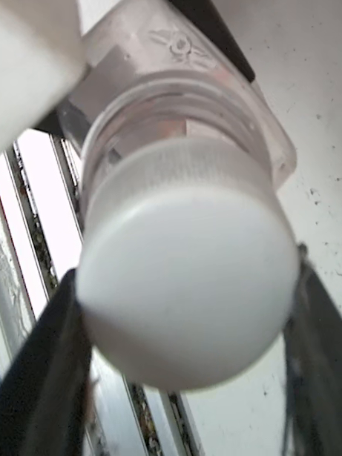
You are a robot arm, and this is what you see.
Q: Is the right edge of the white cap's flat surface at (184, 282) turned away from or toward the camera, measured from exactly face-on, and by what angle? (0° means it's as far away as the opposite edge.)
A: 4 degrees away.
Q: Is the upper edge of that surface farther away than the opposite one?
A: No.
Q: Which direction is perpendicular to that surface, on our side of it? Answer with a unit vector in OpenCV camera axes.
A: x=0.03, y=0.59, z=-0.81
